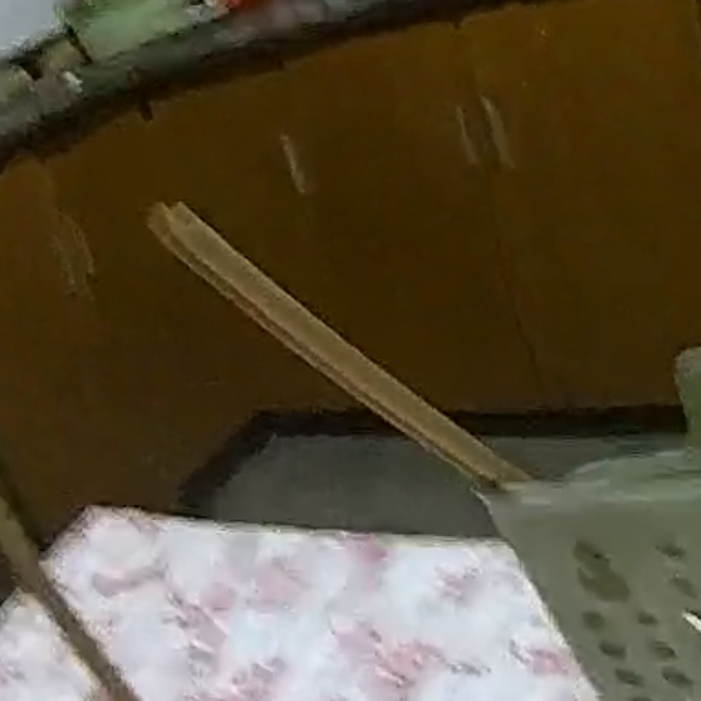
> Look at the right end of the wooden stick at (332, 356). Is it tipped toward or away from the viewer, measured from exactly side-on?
away
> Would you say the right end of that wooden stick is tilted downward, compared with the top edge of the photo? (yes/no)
yes
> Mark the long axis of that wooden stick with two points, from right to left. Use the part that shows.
(522, 493) and (154, 206)
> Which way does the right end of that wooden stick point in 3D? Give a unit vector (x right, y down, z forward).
x=0.76, y=0.54, z=0.37
